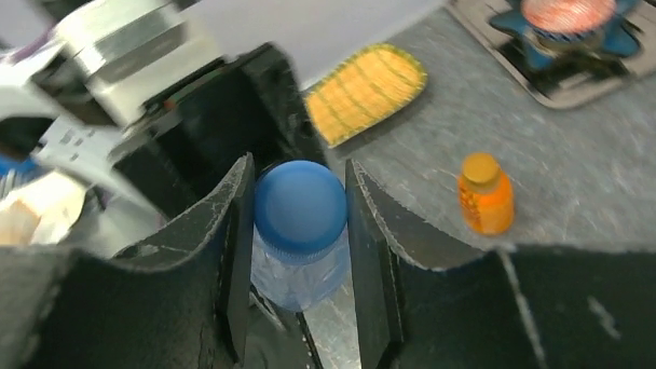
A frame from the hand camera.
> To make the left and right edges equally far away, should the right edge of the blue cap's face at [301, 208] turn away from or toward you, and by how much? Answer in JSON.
{"turn": "toward", "degrees": 4}
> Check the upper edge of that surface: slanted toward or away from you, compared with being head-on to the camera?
Away.
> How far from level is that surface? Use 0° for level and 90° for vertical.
32 degrees.
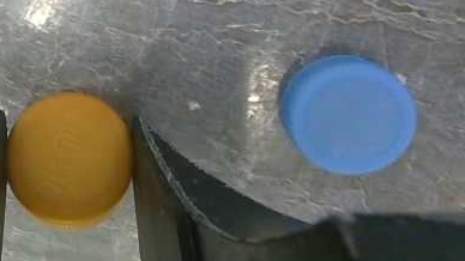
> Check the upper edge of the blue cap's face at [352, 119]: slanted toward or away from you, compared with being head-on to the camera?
Toward.
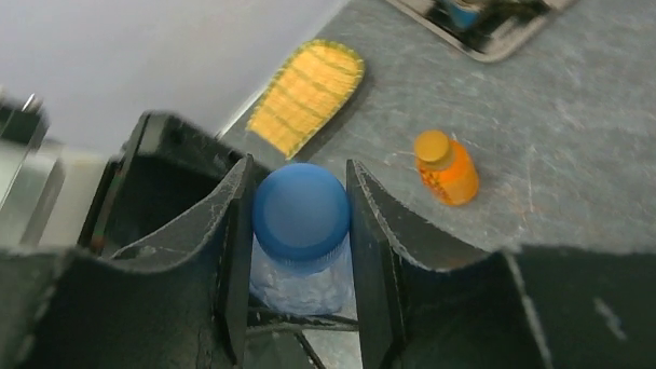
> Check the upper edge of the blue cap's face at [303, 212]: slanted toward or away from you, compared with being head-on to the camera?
Away.
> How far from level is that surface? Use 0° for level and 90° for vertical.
31 degrees.
